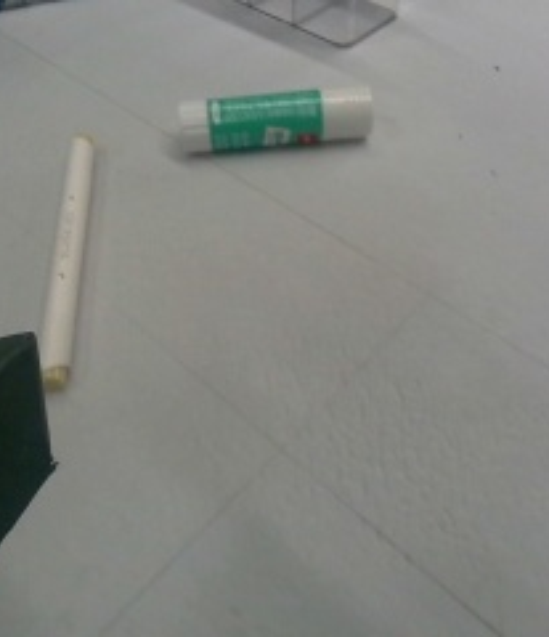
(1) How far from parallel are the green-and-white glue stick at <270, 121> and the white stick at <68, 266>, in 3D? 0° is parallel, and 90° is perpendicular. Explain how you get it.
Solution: Ends: left <167, 130>; right <373, 113>
Axis, right to left (right, down, forward): [-1.00, 0.09, -0.03]
Other ends: upper <85, 138>; lower <51, 391>
Other axis, lower to upper: [-0.12, -0.80, 0.59]
Result: 89 degrees.
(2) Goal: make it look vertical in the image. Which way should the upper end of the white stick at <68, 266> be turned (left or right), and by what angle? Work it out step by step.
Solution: Ends: upper <85, 138>; lower <51, 391>
Result: Turn it left by 8 degrees.
